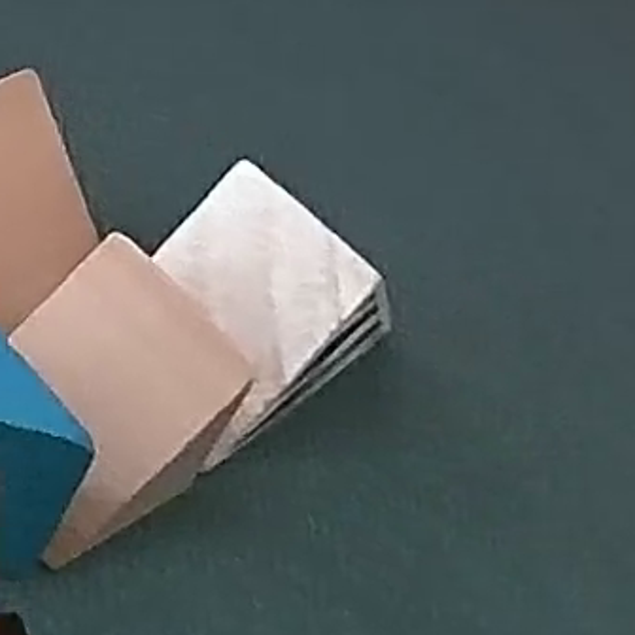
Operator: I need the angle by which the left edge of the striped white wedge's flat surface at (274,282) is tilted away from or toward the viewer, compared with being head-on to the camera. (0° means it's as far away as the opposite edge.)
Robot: Away from the viewer by 8°.
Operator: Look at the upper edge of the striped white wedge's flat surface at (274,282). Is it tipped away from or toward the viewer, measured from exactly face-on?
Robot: Away from the viewer.
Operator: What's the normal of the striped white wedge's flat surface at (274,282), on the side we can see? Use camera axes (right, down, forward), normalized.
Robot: (-0.10, -0.20, -0.98)
